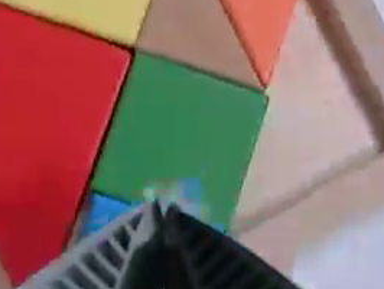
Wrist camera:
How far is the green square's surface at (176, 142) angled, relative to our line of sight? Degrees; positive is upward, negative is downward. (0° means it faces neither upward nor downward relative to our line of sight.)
1
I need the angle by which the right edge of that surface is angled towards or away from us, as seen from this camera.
away by 2 deg
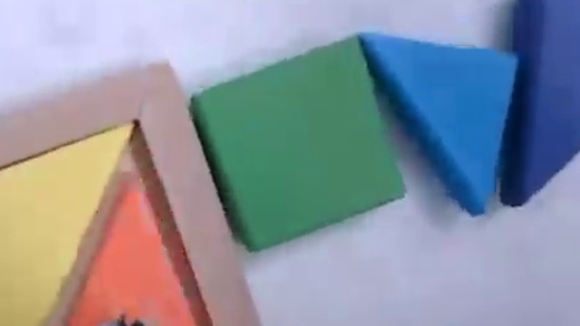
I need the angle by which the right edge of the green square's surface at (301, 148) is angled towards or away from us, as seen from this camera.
away by 16 deg
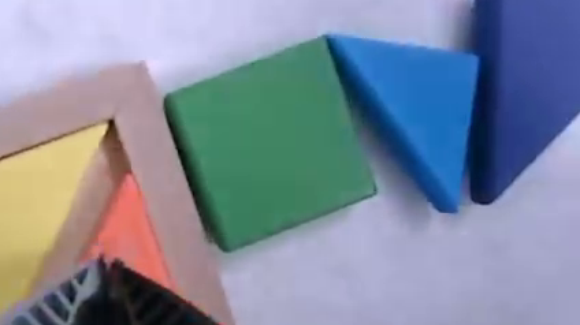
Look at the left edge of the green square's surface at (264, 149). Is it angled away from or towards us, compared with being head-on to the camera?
towards
